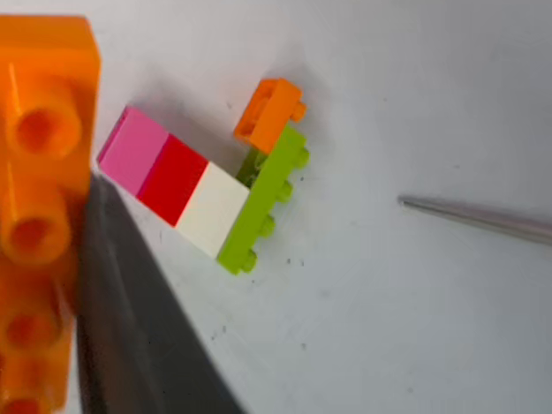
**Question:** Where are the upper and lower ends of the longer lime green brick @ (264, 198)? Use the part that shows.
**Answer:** (299, 129) and (228, 271)

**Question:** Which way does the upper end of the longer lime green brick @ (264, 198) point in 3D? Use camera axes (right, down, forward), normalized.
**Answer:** (0.51, -0.86, 0.10)

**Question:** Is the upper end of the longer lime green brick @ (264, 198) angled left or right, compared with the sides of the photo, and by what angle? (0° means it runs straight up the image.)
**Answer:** Right by 26°.

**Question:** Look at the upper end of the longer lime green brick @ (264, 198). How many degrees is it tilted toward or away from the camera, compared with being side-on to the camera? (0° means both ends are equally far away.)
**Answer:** Away by 6°.

